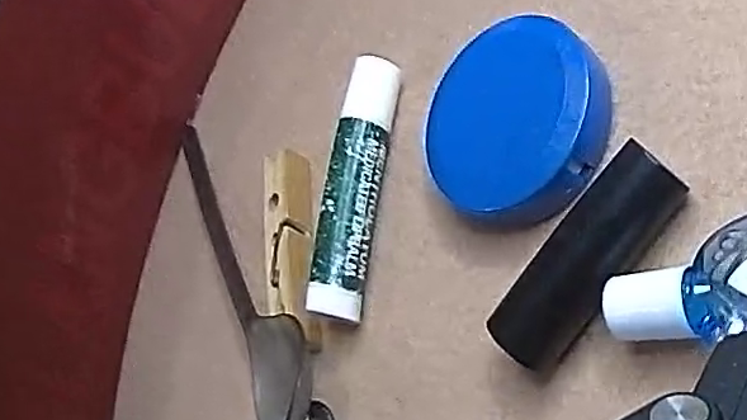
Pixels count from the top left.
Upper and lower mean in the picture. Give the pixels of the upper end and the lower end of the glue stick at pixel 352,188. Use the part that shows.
381,58 and 333,319

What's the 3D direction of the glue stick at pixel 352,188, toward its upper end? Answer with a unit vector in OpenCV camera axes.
x=0.21, y=-0.95, z=0.21

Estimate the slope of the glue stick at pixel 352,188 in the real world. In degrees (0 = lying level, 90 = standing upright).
0°

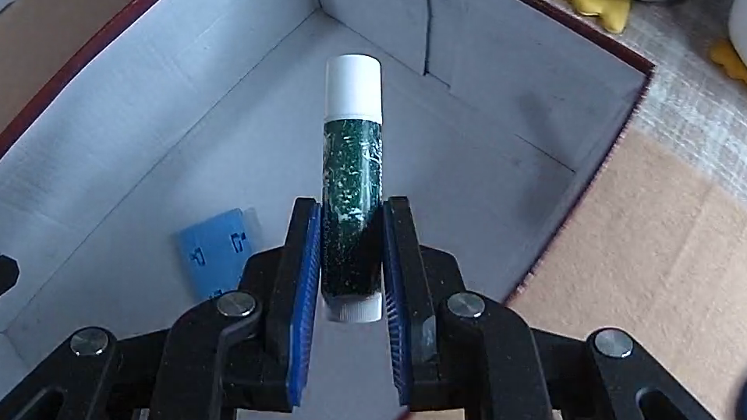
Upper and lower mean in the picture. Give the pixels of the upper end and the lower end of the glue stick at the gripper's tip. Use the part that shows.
355,54 and 349,322

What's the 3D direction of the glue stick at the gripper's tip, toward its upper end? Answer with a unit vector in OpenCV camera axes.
x=0.01, y=-0.99, z=0.11

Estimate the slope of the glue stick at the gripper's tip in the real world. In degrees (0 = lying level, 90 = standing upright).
10°

